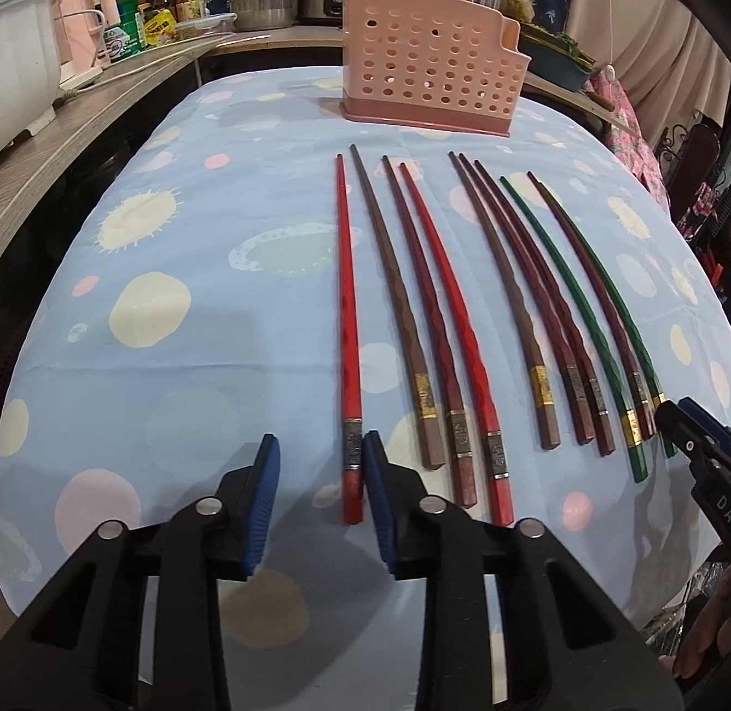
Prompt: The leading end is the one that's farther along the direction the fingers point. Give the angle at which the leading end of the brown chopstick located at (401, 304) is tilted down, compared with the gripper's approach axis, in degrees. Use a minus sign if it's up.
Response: -46

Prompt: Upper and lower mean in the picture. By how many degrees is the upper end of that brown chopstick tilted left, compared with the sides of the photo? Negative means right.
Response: 14

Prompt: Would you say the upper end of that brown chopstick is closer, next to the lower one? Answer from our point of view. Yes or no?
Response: no

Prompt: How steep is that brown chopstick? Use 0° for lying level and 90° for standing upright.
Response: 0°

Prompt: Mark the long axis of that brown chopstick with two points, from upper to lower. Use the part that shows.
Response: (352, 144) and (435, 469)

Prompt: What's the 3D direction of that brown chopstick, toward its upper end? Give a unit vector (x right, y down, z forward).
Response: x=-0.14, y=-0.88, z=0.45

